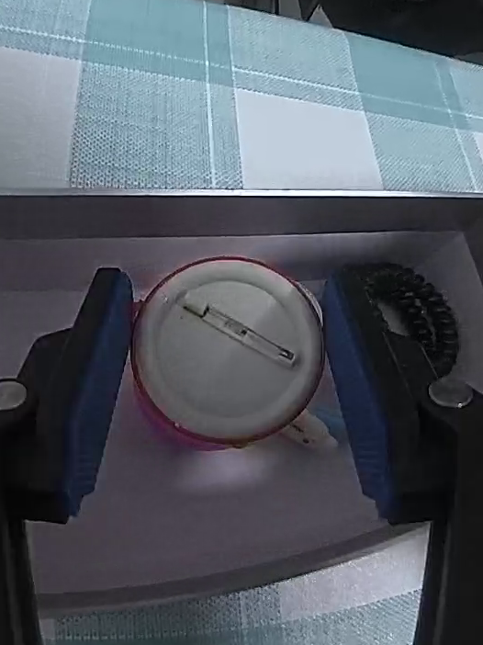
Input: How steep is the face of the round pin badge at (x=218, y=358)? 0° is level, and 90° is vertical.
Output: 15 degrees.
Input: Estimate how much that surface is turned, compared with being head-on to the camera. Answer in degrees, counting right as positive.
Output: 5
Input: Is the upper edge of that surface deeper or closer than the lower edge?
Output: Deeper.
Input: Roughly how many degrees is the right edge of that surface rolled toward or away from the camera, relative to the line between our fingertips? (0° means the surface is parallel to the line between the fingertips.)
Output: Away by 4 degrees.
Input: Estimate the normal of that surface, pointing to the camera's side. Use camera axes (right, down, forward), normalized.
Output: [0.12, -0.25, -0.96]
